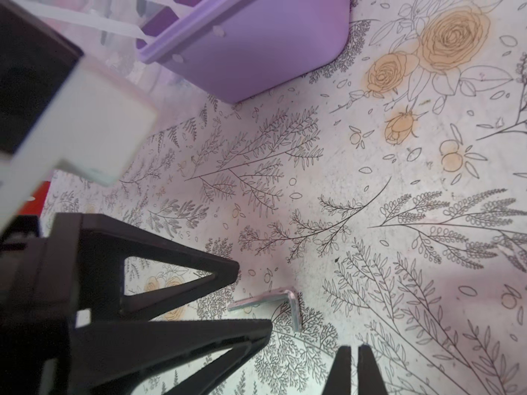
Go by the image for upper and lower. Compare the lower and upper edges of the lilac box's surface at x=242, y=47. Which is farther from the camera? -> lower
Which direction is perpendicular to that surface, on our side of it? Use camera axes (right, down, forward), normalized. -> [-0.05, 0.98, -0.19]
